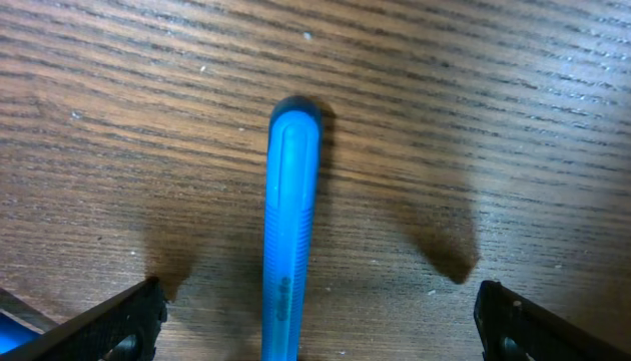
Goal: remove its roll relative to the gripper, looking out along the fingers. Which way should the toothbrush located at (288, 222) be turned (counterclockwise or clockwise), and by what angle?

turn it CCW by 6°

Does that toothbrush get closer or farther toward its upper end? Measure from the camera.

closer

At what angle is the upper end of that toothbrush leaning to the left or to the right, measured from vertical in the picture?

right by 5°

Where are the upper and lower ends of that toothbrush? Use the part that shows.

(300, 96) and (276, 360)

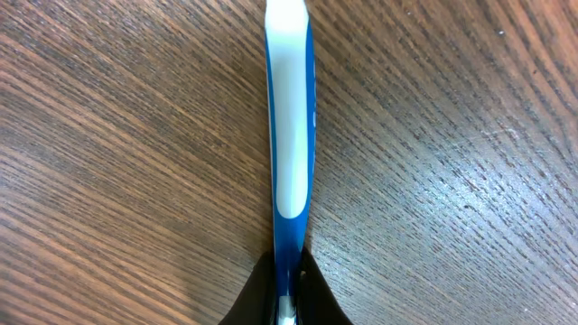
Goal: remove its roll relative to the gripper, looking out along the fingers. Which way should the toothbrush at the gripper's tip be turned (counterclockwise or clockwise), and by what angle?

turn it CCW by 1°

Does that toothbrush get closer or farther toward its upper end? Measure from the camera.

closer

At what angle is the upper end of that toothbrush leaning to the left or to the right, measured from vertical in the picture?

right by 1°

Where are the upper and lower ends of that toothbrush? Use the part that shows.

(295, 0) and (286, 324)

